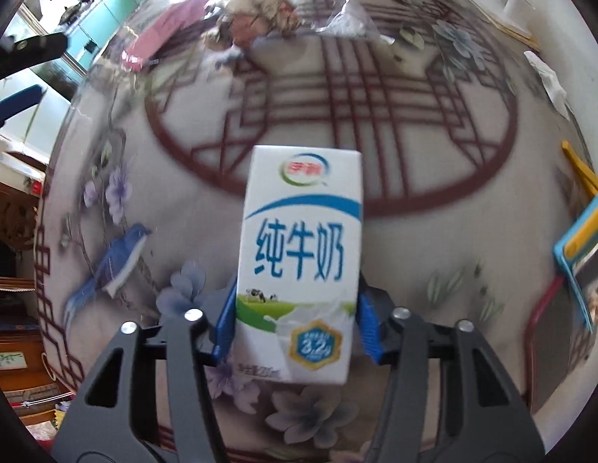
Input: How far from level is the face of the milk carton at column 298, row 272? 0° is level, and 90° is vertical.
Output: 4°.
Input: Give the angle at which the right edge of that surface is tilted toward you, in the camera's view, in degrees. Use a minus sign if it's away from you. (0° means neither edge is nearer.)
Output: 1
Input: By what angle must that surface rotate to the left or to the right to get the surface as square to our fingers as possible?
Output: Turn it 2° to the right.
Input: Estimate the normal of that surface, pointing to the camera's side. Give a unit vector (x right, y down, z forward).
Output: [-0.02, -0.13, -0.99]
